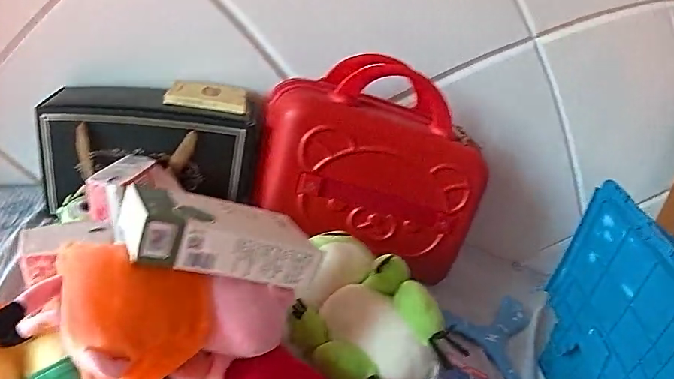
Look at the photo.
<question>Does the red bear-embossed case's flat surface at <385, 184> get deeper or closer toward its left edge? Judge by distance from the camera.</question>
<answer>Closer</answer>
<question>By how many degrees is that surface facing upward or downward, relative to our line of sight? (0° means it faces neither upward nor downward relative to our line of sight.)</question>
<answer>22 degrees down</answer>
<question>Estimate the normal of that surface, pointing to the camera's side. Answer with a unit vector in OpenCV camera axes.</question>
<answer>[0.13, 0.38, -0.92]</answer>
